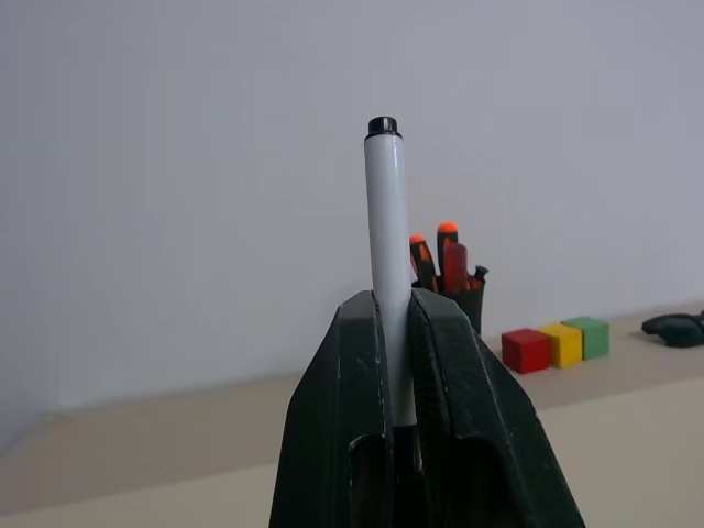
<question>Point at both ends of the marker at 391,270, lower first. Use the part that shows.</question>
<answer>401,426 and 380,117</answer>
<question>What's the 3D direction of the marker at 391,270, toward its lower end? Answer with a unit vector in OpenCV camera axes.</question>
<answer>(0.05, 0.98, -0.18)</answer>
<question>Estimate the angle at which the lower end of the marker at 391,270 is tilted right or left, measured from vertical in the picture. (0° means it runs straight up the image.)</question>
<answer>4° right.</answer>
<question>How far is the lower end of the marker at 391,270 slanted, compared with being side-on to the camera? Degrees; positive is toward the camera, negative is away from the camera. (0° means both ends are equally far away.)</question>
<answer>11</answer>
